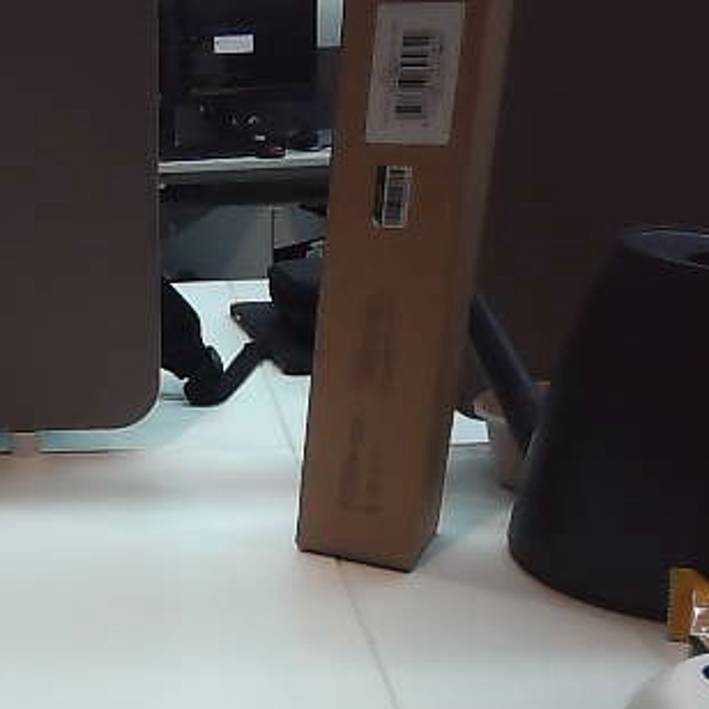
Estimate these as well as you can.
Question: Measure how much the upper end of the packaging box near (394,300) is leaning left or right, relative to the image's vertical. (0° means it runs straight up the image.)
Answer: right by 9°

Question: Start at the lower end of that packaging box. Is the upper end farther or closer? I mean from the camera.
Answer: closer

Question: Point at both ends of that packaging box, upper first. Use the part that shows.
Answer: (440,0) and (355,563)

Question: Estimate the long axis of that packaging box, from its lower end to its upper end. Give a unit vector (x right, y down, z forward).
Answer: [0.11, -0.97, -0.23]

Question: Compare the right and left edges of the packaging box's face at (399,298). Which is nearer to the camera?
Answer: right

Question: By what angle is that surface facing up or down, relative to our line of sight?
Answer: down by 8°

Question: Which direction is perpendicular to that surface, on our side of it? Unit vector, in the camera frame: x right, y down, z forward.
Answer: [-0.32, 0.18, -0.93]

